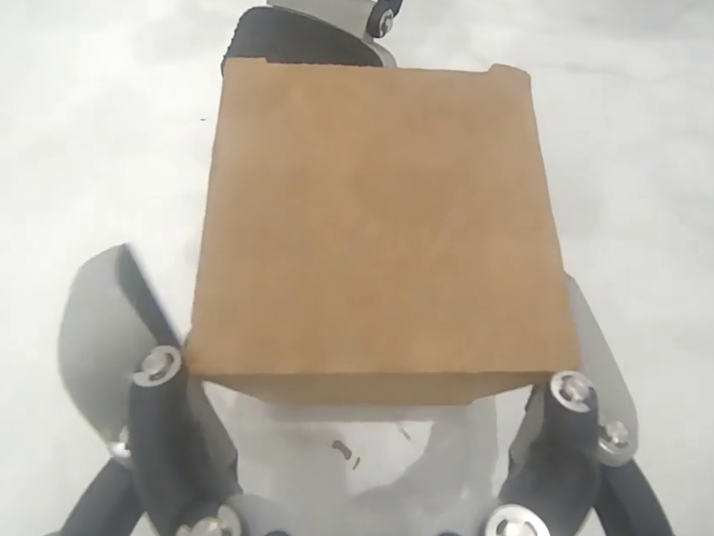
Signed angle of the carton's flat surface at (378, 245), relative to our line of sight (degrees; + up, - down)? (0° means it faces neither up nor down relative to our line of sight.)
21
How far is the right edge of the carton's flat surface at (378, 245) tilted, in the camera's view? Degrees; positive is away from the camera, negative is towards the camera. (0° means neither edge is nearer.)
3
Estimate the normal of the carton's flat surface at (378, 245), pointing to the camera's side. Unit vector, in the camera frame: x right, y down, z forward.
x=0.01, y=-0.30, z=-0.95
